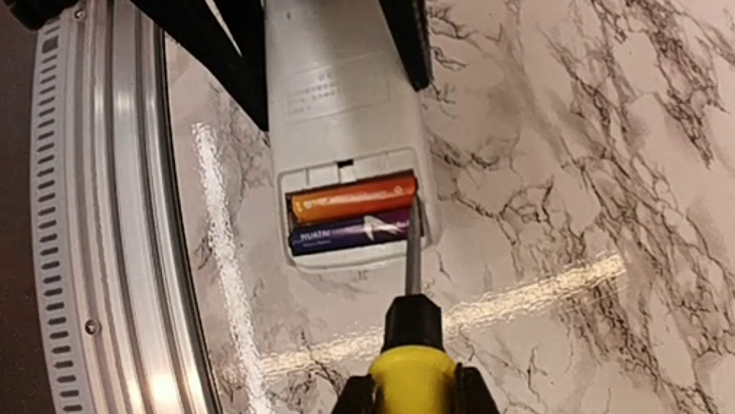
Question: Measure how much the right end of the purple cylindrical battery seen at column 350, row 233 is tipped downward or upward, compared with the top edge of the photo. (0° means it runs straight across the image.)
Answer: 9° upward.

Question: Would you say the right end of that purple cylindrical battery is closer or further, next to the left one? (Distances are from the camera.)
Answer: Closer.

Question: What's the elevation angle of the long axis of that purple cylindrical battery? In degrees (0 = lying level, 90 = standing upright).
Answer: 12°.

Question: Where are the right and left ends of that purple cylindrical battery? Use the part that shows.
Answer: column 412, row 222 and column 289, row 242

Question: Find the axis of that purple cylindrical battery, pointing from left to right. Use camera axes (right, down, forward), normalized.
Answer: (0.96, -0.17, -0.22)

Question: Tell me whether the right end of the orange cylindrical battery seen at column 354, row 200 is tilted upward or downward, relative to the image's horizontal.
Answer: Upward.

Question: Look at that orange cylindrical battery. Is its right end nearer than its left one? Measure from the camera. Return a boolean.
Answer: True

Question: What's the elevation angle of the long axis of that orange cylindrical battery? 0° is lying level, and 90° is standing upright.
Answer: 13°.

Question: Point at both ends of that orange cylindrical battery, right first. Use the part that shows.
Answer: column 417, row 187 and column 292, row 213

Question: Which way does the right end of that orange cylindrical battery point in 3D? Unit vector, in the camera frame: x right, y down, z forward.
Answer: (0.95, -0.19, -0.24)

